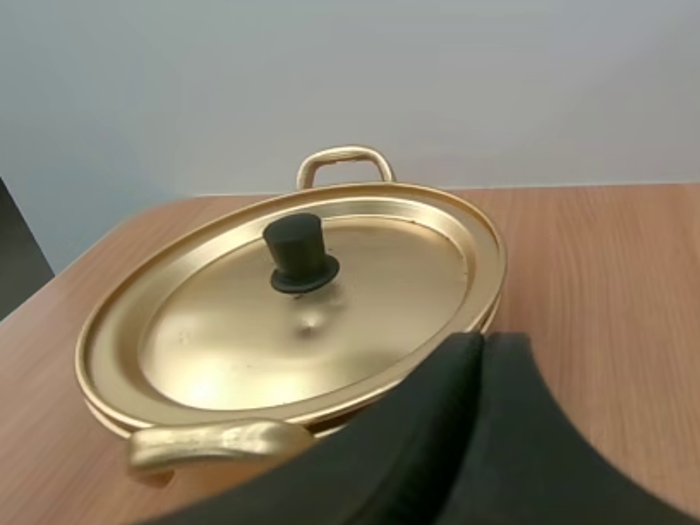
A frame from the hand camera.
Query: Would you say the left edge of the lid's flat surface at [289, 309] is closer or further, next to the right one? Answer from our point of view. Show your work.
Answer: Normal (right, down, forward): [-0.19, -0.84, -0.51]
Result: further
